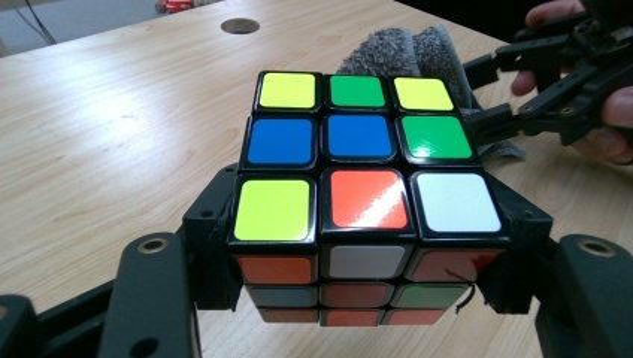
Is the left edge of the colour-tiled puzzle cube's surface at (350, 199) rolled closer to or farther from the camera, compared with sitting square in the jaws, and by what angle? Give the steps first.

Normal (right, down, forward): [0.01, -0.57, -0.82]
Line between the fingertips: [1.00, 0.00, 0.00]
Result: 1 degree closer

